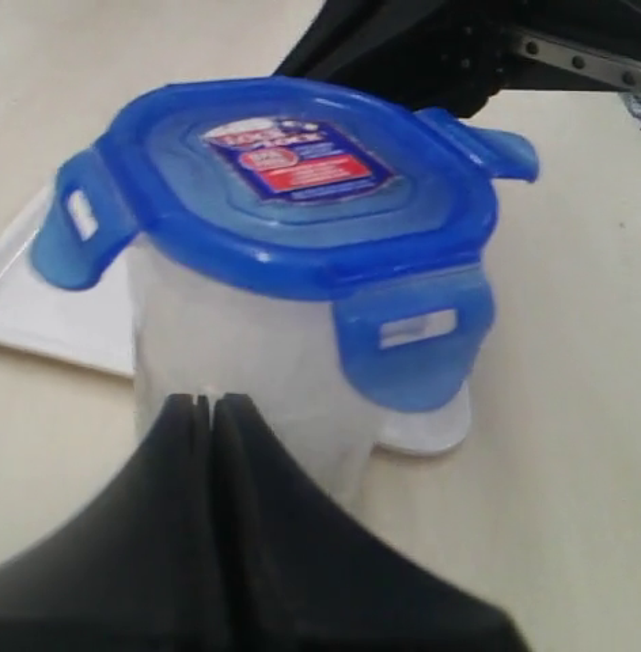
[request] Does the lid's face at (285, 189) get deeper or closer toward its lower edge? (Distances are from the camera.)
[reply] Closer
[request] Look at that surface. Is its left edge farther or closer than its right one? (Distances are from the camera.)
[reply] Closer
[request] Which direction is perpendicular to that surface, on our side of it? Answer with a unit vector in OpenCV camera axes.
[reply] x=0.18, y=-0.74, z=-0.65
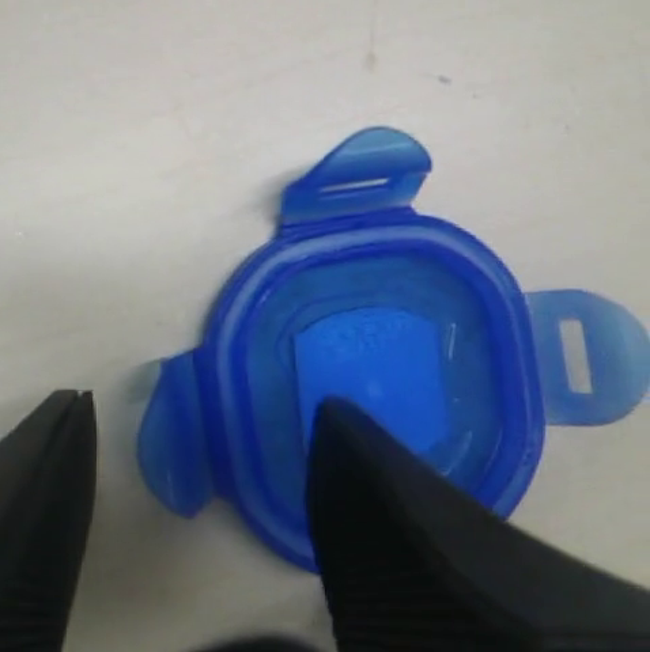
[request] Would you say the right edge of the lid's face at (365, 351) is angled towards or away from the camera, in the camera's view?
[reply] Away from the camera
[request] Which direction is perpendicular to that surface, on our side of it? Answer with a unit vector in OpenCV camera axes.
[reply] x=0.37, y=0.06, z=-0.93
